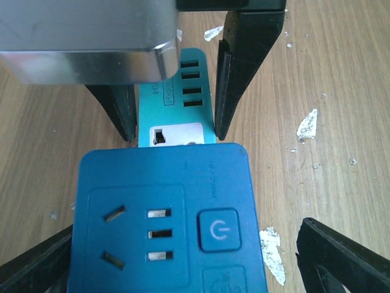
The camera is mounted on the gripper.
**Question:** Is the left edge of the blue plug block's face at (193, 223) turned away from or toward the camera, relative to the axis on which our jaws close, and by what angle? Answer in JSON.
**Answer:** {"direction": "toward", "degrees": 1}

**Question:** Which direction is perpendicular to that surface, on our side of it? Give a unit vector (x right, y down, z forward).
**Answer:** x=0.01, y=-0.36, z=-0.93

